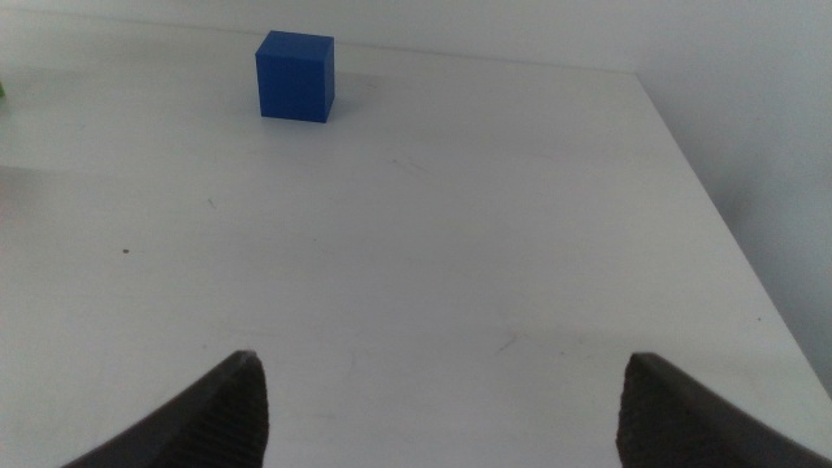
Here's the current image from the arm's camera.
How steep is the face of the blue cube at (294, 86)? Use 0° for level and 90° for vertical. 84 deg
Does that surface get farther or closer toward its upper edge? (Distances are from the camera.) closer
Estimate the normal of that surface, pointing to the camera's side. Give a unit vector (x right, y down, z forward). x=0.00, y=0.69, z=-0.72
